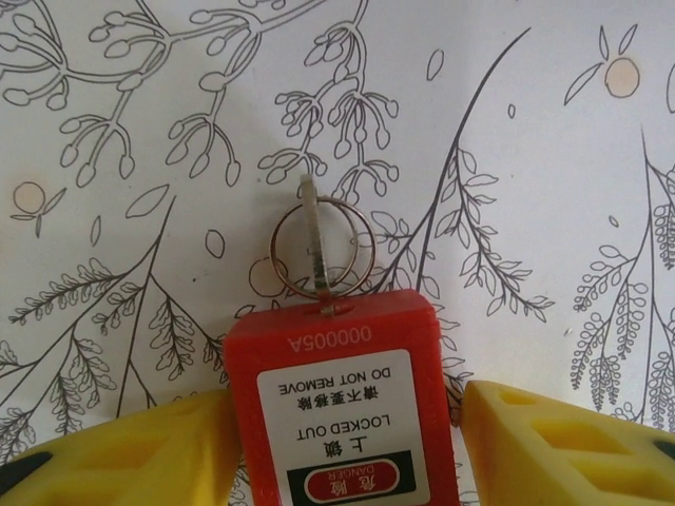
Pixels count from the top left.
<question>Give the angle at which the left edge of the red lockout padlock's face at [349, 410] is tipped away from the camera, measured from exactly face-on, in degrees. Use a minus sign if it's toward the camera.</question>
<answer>-3</answer>
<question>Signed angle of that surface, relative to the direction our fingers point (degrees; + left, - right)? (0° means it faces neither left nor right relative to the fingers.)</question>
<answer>-2</answer>
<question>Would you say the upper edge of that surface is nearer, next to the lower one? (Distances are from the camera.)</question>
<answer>yes</answer>
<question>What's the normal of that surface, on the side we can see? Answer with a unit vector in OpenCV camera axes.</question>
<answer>x=0.01, y=0.12, z=-0.99</answer>
